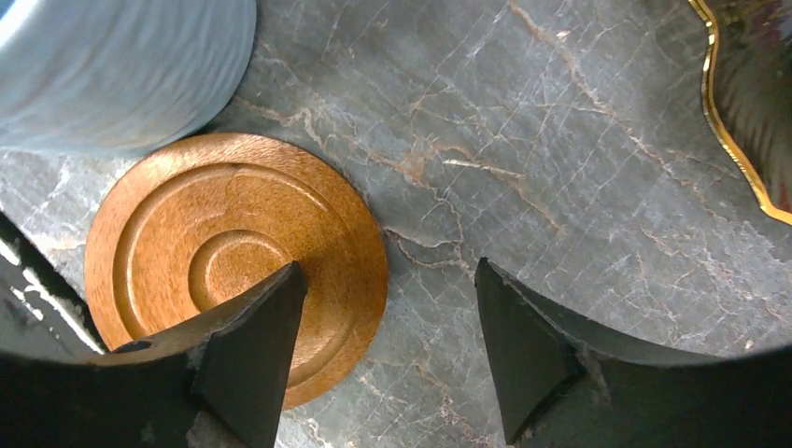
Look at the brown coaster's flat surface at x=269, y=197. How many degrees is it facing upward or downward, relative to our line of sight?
Down by 7 degrees.

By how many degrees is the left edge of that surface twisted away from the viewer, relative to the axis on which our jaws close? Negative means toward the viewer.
-8

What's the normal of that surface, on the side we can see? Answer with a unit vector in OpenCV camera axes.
[0.14, 0.18, -0.97]

